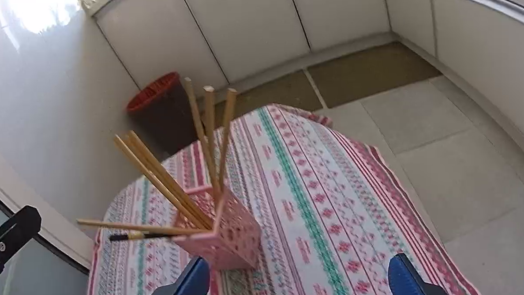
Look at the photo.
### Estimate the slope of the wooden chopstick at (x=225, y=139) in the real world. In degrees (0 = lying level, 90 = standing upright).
51°

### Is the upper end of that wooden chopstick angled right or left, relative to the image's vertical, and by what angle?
right by 7°

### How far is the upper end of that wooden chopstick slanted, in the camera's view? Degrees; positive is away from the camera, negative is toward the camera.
-18

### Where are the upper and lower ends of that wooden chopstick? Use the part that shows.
(x=232, y=88) and (x=219, y=190)

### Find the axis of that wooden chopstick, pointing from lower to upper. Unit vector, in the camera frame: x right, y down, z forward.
x=0.16, y=-0.93, z=-0.32

